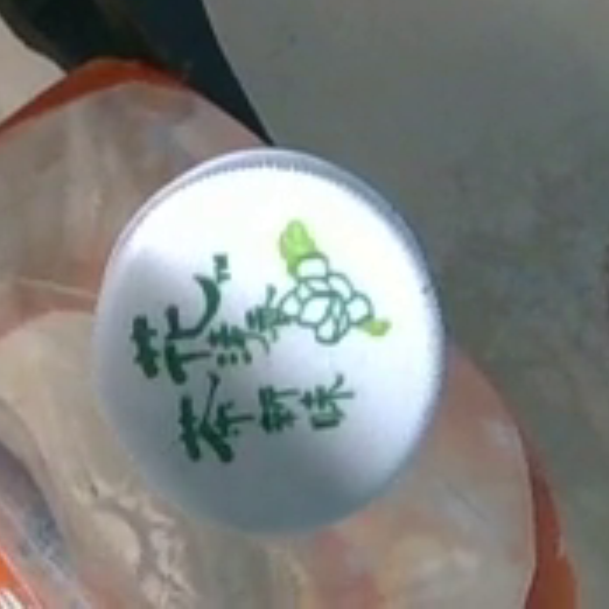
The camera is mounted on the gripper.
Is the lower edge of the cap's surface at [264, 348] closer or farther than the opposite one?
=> Farther.
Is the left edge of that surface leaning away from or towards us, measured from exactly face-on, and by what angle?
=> 3° towards.
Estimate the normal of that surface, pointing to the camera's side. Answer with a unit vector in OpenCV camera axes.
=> x=0.08, y=0.12, z=-0.99
